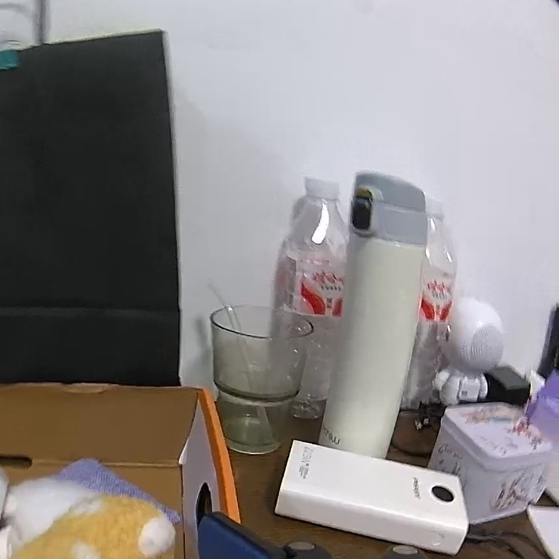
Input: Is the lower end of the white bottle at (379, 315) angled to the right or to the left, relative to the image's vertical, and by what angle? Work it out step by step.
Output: Ends: lower (352, 453); upper (388, 175)
Result: 7 degrees left
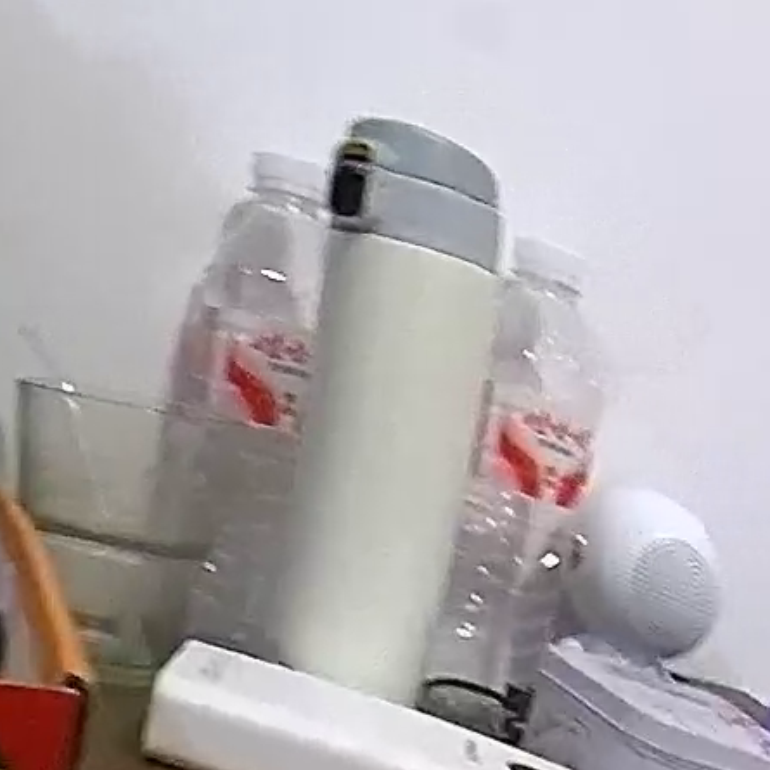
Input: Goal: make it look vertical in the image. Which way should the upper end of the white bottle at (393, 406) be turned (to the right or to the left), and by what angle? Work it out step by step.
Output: Ends: upper (419, 126); lower (343, 686)
Result: turn it 8 degrees left
